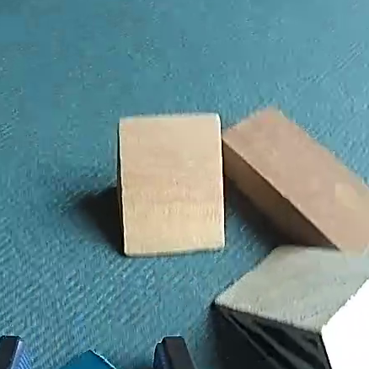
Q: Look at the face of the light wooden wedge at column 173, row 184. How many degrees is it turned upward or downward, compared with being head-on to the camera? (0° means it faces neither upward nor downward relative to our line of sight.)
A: 4° down.
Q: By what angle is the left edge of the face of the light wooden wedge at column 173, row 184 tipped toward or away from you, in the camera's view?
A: 9° toward.
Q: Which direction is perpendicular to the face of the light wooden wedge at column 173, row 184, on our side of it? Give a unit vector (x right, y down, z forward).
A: (0.17, 0.06, -0.98)
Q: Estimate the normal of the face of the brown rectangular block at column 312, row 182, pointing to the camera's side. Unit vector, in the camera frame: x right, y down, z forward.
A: (0.08, -0.63, -0.78)
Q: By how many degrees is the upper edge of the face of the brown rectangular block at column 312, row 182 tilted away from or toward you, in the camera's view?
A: 41° away.
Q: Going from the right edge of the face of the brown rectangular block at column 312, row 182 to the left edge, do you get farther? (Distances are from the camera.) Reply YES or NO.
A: NO
